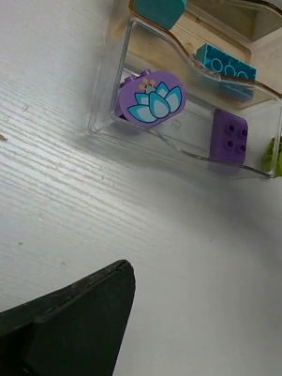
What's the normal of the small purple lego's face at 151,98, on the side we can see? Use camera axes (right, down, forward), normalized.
x=0.37, y=-0.10, z=-0.92
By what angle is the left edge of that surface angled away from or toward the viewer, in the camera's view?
25 degrees toward
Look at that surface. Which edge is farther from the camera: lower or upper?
upper
